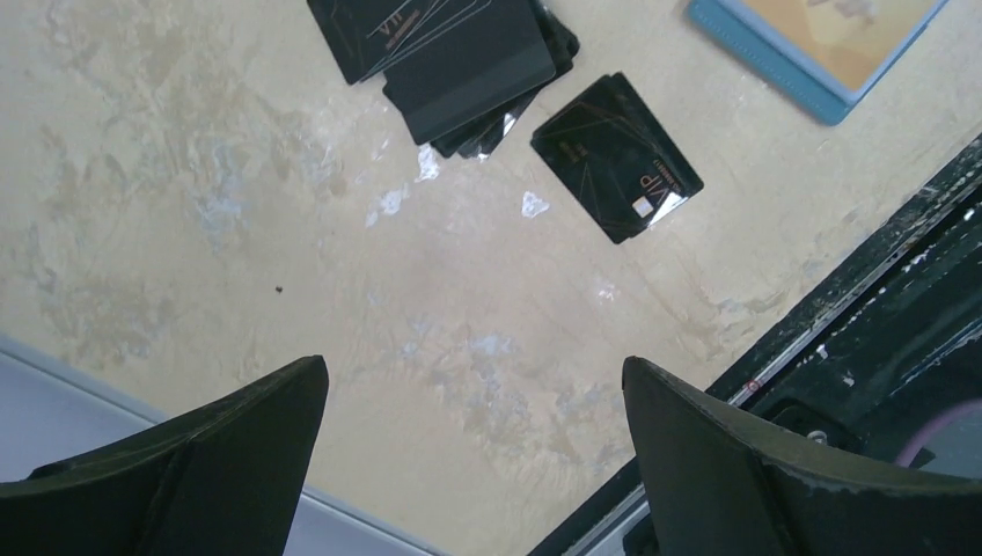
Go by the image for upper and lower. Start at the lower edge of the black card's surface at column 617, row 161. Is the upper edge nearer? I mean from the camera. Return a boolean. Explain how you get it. Normal (right, down, forward): [-0.12, 0.44, -0.89]
Result: true
